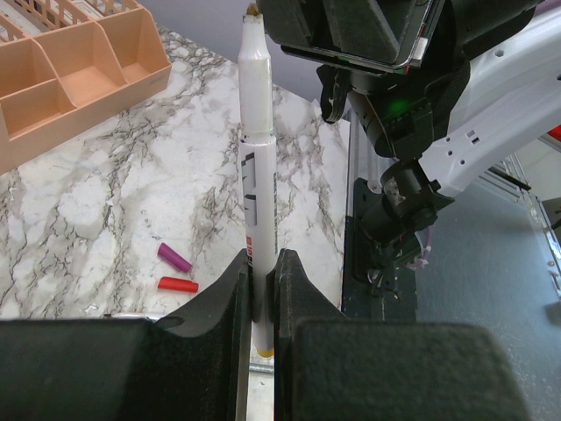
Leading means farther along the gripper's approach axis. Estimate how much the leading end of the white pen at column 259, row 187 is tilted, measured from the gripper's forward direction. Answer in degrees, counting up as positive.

72

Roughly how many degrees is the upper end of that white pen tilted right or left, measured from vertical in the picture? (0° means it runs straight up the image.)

2° left

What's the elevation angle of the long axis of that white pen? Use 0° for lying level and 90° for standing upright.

56°

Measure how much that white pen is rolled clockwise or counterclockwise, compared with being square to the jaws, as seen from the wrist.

0°

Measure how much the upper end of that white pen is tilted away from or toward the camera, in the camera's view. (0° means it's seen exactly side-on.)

35° toward

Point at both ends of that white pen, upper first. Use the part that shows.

column 252, row 3 and column 266, row 357

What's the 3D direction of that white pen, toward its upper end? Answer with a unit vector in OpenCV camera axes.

(0.00, -0.86, -0.51)

